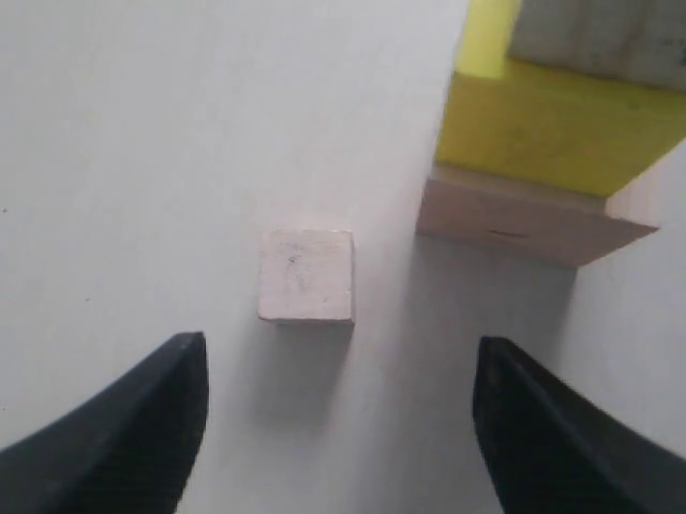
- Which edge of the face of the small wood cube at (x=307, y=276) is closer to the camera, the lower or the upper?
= Lower.
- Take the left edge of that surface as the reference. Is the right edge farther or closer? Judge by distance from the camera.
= Closer.
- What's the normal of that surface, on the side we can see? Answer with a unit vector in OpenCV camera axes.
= (-0.07, -0.21, -0.97)
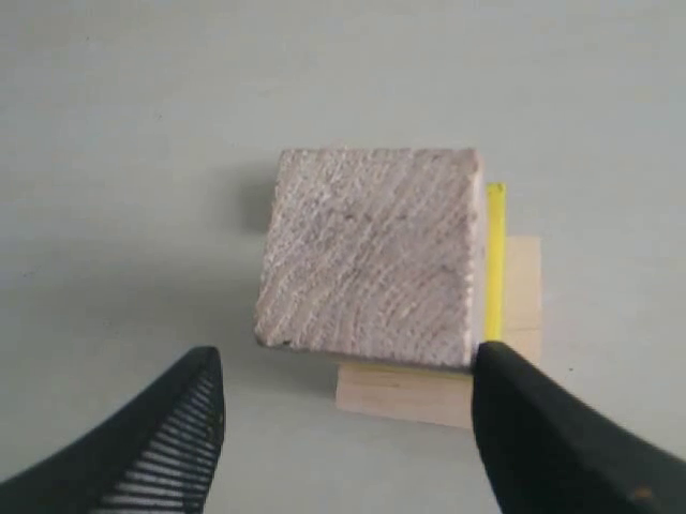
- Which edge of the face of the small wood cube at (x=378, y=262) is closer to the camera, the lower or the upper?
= Lower.
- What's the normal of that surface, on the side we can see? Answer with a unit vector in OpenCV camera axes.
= (-0.32, -0.27, -0.91)
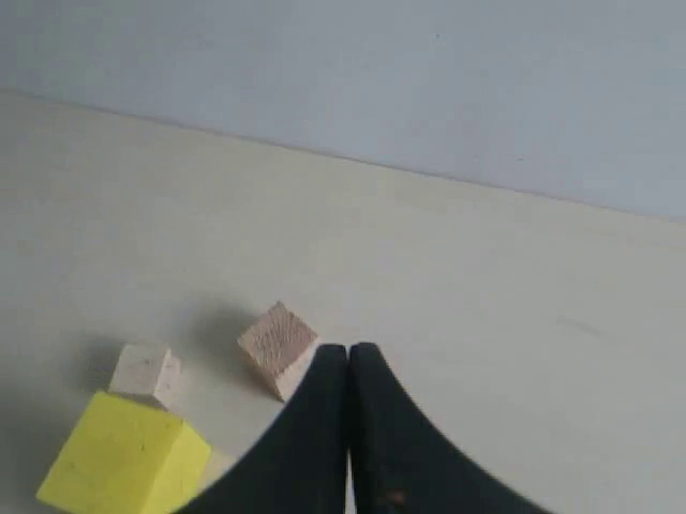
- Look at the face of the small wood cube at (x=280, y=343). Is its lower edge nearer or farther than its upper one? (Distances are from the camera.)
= Nearer.
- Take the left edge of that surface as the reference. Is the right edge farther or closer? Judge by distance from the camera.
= Closer.
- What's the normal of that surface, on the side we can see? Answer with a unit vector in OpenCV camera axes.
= (-0.11, -0.57, -0.82)
